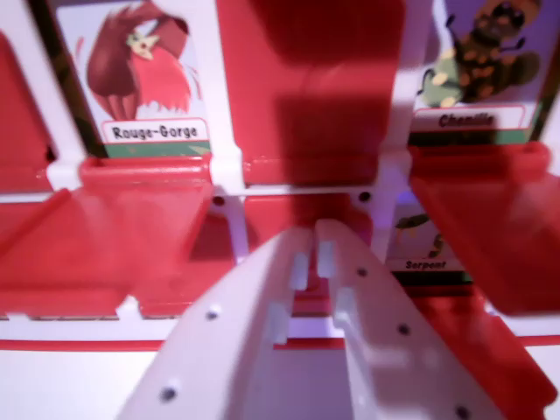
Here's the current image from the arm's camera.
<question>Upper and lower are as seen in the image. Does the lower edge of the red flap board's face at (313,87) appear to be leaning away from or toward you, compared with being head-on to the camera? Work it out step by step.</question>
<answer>Normal (right, down, forward): x=-0.04, y=0.56, z=-0.83
Result: Away.</answer>
